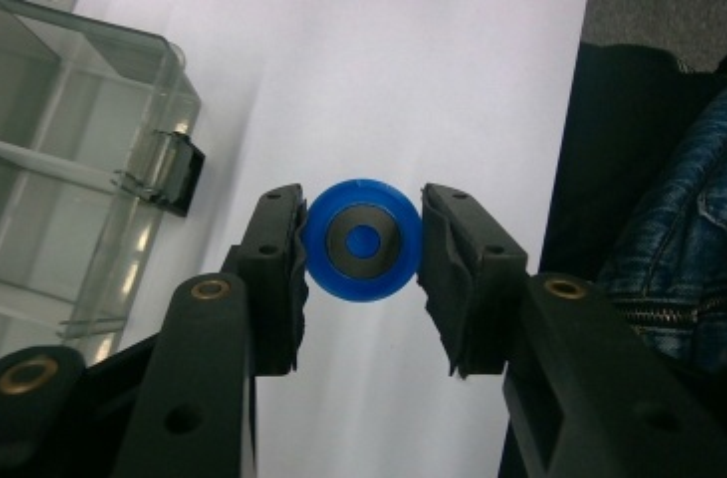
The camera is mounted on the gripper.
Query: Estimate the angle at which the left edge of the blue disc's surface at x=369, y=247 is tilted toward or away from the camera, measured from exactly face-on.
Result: toward by 5°
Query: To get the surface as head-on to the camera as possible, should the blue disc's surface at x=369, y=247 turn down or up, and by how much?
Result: turn it up by 8°
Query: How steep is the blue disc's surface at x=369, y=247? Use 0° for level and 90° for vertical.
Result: 15°
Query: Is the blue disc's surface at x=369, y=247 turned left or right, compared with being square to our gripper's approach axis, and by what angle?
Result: 0°
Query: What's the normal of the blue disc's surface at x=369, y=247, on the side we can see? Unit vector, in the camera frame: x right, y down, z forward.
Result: [0.07, 0.11, -0.99]
